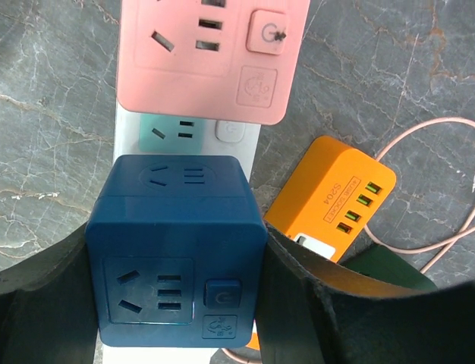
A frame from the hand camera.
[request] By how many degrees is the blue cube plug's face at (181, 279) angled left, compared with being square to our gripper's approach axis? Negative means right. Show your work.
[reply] Normal (right, down, forward): [0.15, 0.36, -0.92]
Fingers: [-0.11, -0.77, 0.63]
Result: 0
